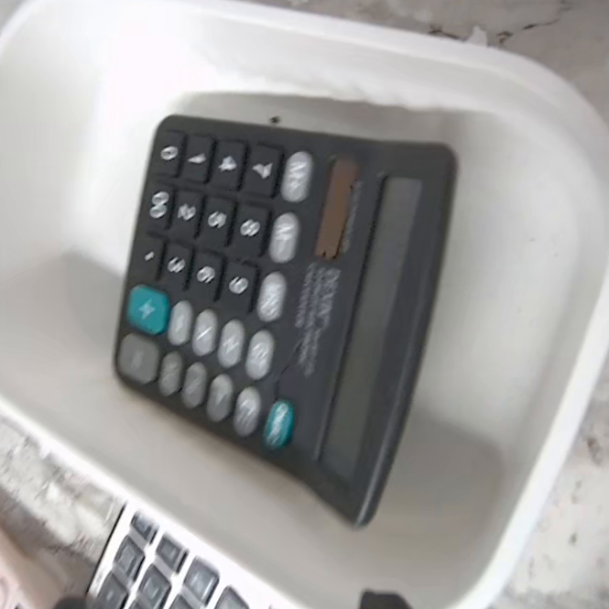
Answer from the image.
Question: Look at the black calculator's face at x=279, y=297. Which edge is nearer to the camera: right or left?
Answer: the right edge

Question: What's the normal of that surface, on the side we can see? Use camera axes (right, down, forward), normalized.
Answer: (-0.54, 0.03, -0.84)

